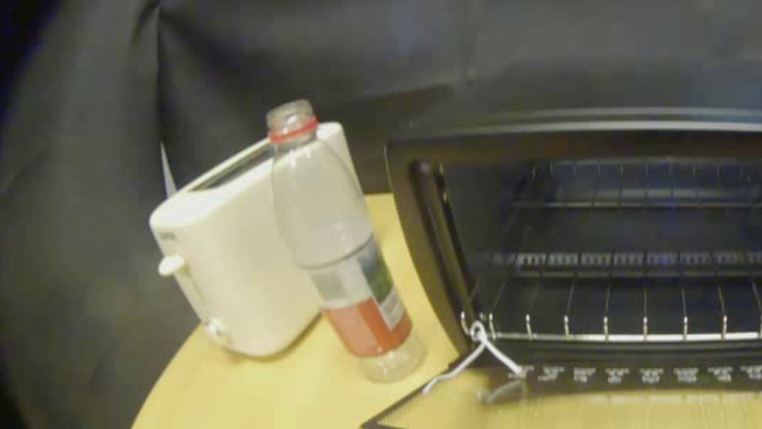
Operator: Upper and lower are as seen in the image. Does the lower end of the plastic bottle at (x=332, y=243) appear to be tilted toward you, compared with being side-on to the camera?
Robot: No
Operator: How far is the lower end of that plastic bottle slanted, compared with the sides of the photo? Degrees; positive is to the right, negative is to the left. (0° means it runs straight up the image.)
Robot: 23
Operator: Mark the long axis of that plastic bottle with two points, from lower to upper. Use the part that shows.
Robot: (x=403, y=376) and (x=286, y=103)
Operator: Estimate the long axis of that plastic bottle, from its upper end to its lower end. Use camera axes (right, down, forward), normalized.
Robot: (0.31, 0.89, 0.34)
